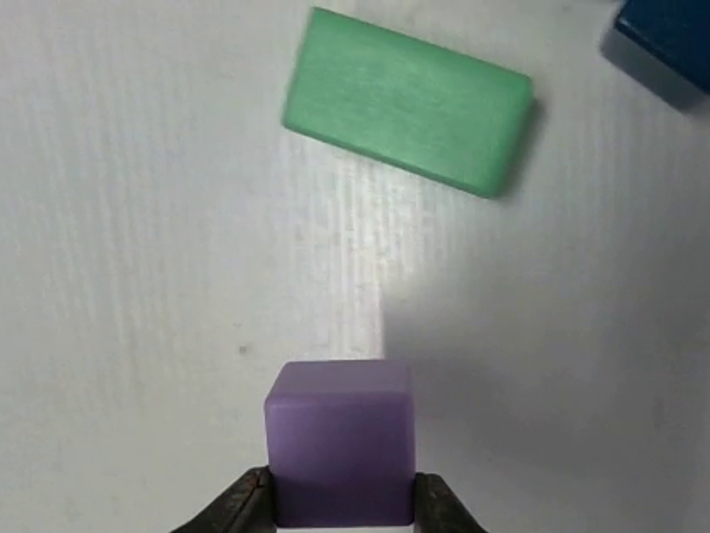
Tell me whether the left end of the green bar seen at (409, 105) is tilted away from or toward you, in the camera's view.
away from me

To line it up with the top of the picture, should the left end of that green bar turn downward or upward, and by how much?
turn it 20° downward

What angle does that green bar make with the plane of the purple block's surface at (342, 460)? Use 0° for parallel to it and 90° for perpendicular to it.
7°

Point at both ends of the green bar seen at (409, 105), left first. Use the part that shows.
(296, 63) and (519, 147)

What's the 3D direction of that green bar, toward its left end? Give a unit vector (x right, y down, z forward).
[-0.92, -0.36, 0.18]

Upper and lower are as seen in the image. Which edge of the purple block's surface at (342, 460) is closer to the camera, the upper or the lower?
the upper edge

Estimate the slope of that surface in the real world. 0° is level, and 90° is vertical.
7°

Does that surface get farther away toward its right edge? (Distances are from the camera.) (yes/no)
no

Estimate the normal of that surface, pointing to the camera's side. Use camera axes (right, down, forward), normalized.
[-0.12, 0.12, -0.99]

